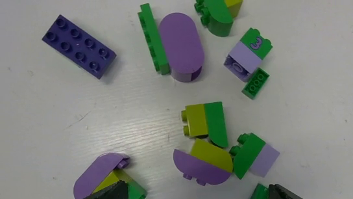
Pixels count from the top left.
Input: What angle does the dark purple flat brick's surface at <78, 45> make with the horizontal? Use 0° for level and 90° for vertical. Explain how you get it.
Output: Normal (right, down, forward): (0.03, -0.20, -0.98)
Up: (-0.02, -0.21, -0.98)
Result: 3 degrees
